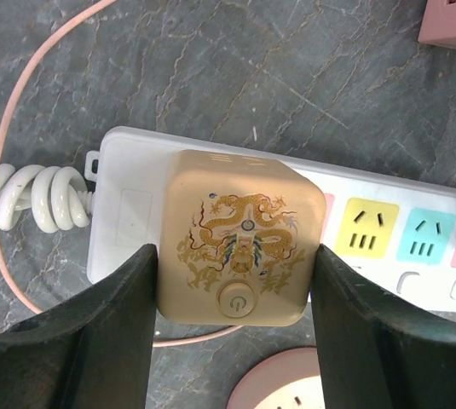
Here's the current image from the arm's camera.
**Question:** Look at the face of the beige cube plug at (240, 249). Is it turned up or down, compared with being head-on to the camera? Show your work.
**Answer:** Normal (right, down, forward): x=0.12, y=0.24, z=-0.96
Result: Down.

